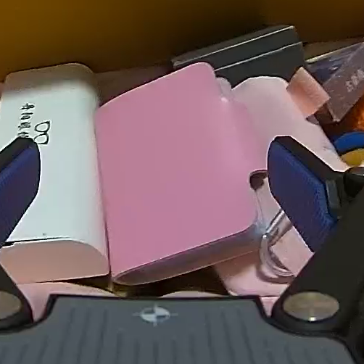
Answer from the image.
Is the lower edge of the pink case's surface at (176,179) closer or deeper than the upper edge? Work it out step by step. Normal (right, down, forward): x=-0.41, y=-0.44, z=-0.80
Result: closer
